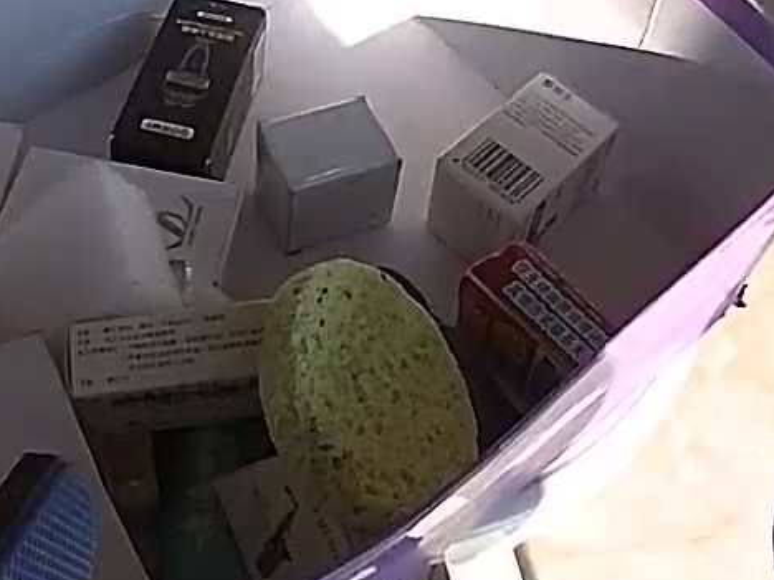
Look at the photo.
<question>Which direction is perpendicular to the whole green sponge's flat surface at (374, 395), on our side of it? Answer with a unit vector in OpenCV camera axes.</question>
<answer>(0.74, -0.41, -0.53)</answer>
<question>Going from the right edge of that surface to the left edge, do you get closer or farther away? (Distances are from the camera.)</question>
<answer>closer</answer>
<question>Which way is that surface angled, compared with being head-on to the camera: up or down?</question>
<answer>up</answer>
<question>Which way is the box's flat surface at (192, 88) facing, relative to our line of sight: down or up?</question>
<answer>up</answer>
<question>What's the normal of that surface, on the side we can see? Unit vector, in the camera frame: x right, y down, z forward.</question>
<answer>(0.14, -0.50, -0.86)</answer>
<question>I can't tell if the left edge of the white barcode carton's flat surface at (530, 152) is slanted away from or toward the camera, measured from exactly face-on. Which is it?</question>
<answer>toward</answer>
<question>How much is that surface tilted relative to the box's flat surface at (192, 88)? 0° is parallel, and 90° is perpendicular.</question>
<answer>3 deg</answer>
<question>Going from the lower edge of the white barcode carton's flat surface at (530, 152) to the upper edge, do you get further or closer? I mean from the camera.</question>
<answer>further</answer>
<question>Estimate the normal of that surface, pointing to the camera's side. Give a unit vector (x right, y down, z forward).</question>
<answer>(0.08, -0.51, -0.86)</answer>
